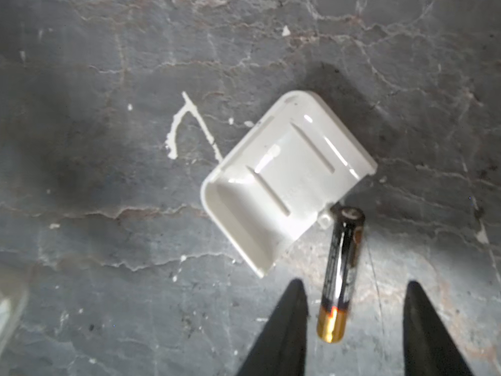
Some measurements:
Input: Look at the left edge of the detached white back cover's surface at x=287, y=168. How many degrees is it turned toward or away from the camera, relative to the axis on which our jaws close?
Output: Away by 6°
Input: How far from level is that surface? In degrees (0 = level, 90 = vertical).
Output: 16°
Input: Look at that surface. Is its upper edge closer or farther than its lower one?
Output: Closer
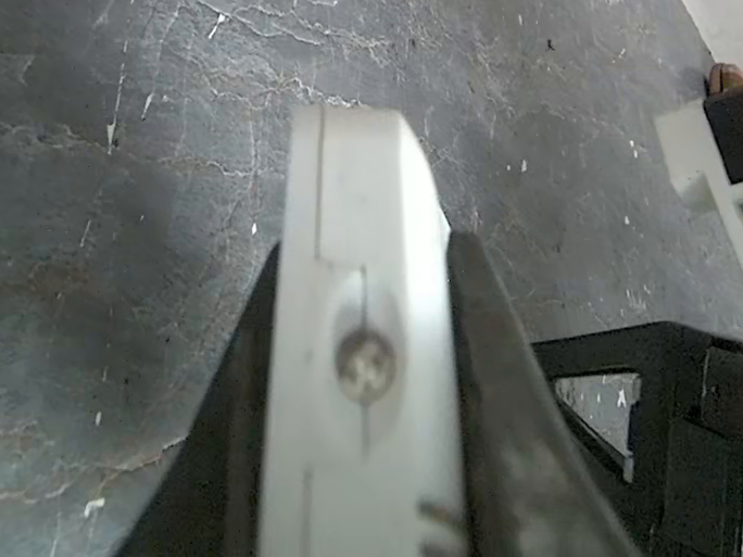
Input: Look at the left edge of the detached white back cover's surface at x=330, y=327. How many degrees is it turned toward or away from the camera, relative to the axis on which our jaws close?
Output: Toward by 1°
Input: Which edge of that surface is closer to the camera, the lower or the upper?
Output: Lower
